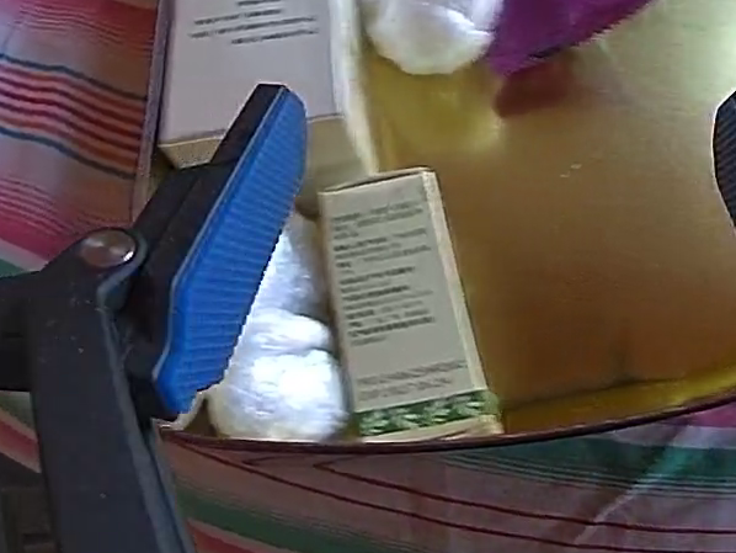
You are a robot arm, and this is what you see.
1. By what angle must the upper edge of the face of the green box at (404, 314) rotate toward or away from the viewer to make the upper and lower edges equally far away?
turn it toward the viewer by 13 degrees
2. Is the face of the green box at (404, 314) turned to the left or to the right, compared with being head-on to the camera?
left
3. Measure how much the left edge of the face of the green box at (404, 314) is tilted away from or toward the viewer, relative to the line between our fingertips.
away by 5 degrees
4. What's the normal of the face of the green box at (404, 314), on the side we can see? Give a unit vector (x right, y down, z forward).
(-0.24, -0.28, -0.93)
